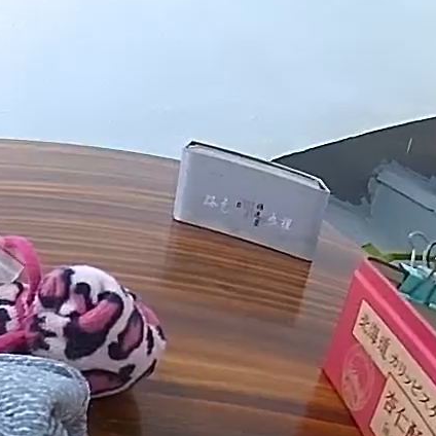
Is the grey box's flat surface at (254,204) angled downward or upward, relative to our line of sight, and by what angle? 9° downward
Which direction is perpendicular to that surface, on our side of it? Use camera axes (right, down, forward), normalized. (-0.06, 0.18, -0.98)
